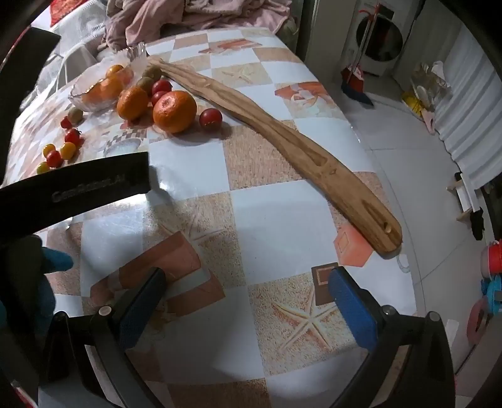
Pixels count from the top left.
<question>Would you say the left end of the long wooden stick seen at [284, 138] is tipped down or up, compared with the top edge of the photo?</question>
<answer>Up.</answer>
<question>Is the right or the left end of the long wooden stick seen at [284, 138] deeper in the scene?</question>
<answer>Left.</answer>
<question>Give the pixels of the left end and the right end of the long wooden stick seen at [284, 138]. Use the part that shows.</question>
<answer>[147, 59] and [397, 248]</answer>
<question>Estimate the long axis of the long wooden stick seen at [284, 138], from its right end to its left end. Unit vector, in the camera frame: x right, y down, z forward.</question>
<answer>(-0.67, -0.68, 0.29)</answer>
